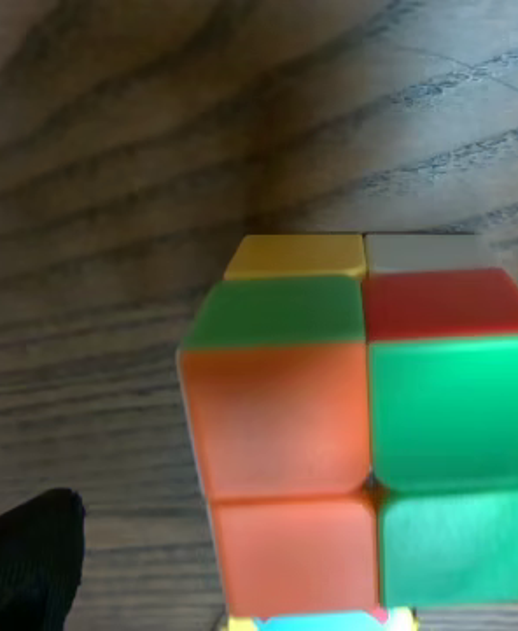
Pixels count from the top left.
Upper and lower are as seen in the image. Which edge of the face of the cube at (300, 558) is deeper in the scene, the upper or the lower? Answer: Lower.
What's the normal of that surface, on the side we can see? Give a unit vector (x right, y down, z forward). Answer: x=-0.13, y=0.40, z=-0.91
